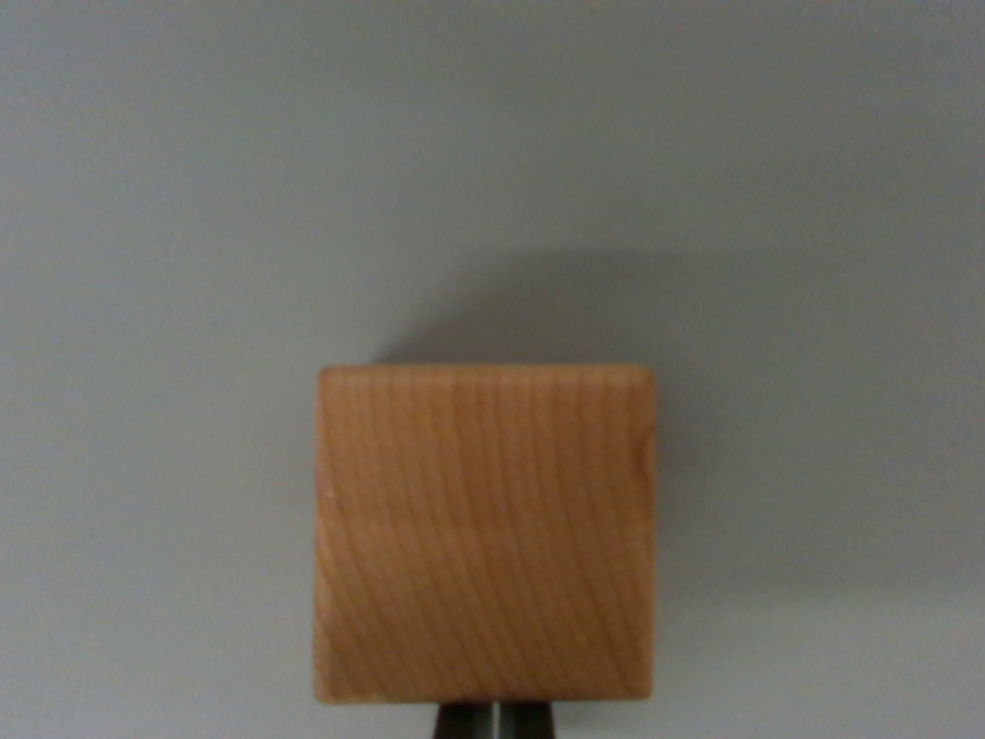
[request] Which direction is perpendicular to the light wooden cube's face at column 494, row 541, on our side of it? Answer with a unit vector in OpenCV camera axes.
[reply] [0.01, 0.03, -1.00]
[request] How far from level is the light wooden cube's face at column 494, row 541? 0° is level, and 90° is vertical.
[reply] 2°
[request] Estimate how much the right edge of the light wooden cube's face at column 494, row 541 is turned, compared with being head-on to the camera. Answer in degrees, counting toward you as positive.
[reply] -1
